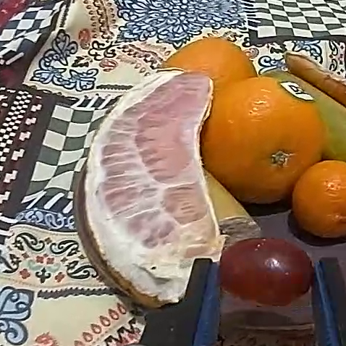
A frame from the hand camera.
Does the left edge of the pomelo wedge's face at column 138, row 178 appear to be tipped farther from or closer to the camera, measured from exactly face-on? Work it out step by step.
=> Normal (right, down, forward): (-0.13, -0.59, -0.79)
Result: Farther from the camera.
